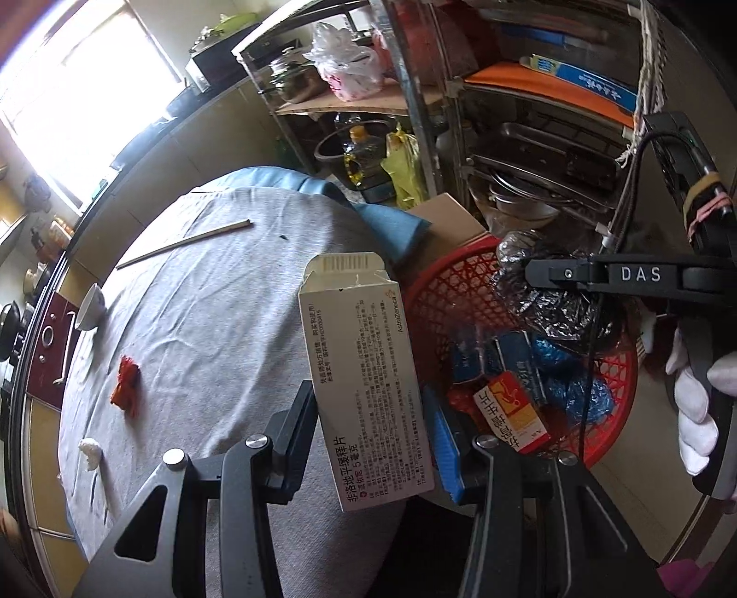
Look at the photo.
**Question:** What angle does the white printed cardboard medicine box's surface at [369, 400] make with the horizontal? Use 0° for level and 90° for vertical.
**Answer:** 37 degrees

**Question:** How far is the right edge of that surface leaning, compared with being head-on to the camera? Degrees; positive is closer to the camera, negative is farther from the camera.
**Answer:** -14

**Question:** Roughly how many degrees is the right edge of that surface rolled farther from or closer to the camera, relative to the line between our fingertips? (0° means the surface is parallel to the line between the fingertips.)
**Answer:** 13 degrees farther

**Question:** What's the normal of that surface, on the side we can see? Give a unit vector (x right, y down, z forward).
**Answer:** x=0.24, y=-0.22, z=-0.95

